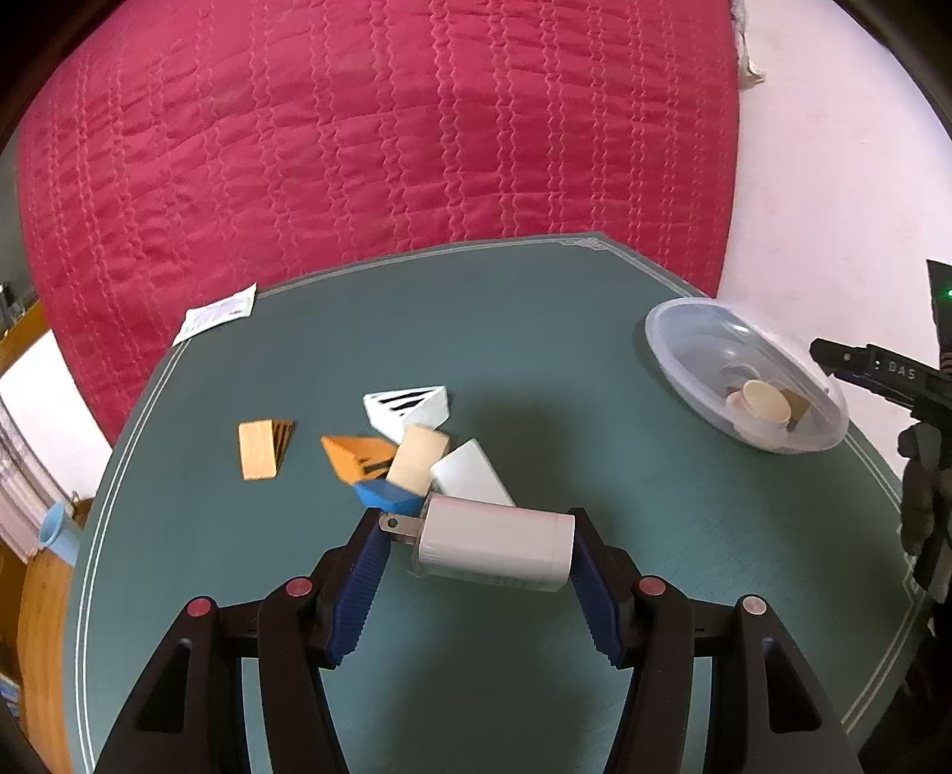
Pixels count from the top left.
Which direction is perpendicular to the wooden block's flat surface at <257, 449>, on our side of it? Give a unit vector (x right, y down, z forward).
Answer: [0.11, -0.11, -0.99]
